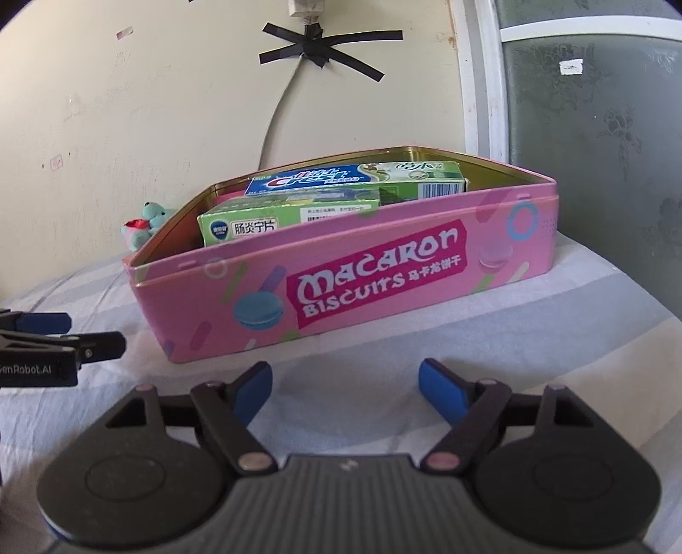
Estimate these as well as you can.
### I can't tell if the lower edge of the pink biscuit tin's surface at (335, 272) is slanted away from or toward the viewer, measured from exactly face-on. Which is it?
Away.

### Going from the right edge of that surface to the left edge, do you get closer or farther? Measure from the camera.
Closer.

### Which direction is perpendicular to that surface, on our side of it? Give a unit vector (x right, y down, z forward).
(0.19, 0.46, -0.87)

